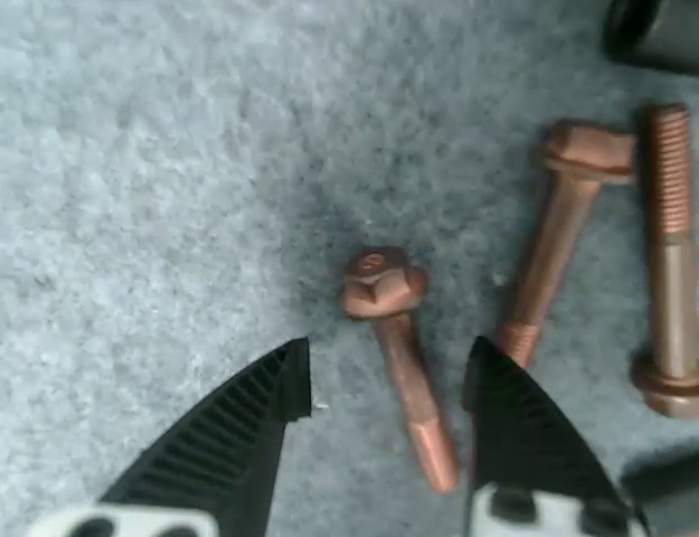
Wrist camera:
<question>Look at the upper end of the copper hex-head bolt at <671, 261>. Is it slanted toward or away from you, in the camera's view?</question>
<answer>Toward</answer>
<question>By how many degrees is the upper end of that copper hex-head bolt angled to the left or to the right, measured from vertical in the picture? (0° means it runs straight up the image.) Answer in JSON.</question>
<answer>{"direction": "left", "degrees": 1}</answer>
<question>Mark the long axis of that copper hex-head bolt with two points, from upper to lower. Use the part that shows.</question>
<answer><667, 105> and <673, 417></answer>
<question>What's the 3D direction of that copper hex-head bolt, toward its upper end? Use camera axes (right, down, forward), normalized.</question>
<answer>(-0.21, -0.93, -0.30)</answer>
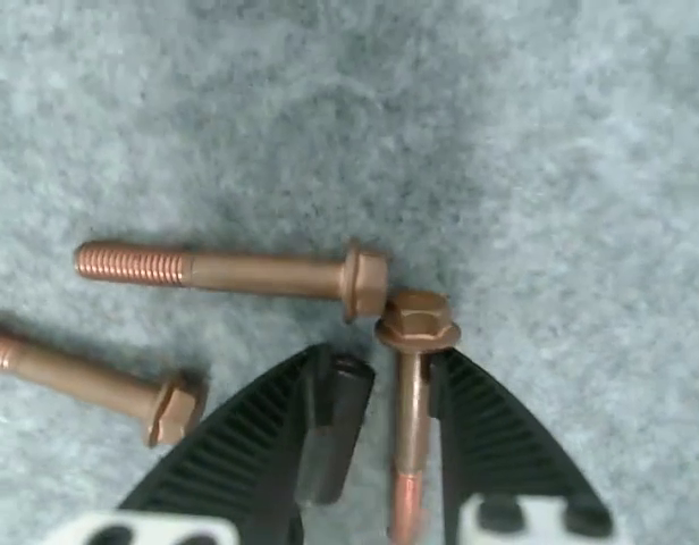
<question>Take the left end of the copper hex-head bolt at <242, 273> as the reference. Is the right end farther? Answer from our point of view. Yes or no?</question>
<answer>No</answer>
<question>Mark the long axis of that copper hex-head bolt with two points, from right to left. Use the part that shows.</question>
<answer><387, 284> and <74, 261></answer>
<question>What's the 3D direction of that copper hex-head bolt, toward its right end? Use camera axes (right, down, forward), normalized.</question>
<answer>(0.99, 0.07, -0.11)</answer>
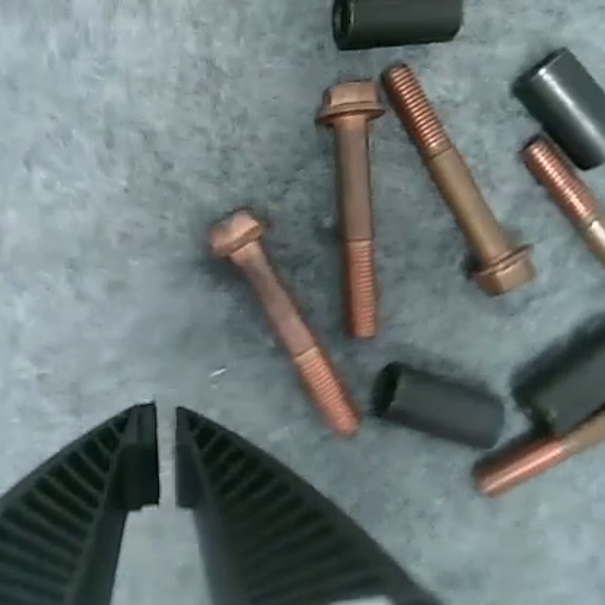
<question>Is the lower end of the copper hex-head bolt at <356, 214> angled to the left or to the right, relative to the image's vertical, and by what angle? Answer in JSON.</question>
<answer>{"direction": "right", "degrees": 4}</answer>
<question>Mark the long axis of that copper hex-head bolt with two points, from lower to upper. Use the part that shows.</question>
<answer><364, 338> and <346, 83></answer>
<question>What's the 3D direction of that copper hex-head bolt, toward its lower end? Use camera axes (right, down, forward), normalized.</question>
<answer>(0.08, 0.99, 0.08)</answer>
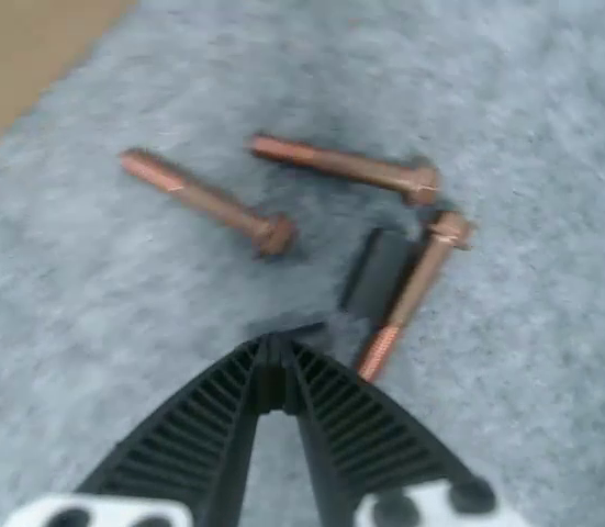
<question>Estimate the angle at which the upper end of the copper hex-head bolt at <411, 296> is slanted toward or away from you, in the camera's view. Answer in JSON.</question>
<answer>{"direction": "none", "degrees": 0}</answer>
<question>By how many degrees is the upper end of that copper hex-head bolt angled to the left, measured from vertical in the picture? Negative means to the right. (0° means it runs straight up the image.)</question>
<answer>-31</answer>
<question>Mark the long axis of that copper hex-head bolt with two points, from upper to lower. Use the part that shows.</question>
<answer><461, 214> and <362, 377></answer>
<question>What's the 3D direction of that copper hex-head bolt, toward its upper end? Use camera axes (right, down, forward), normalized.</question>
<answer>(0.51, -0.86, -0.06)</answer>
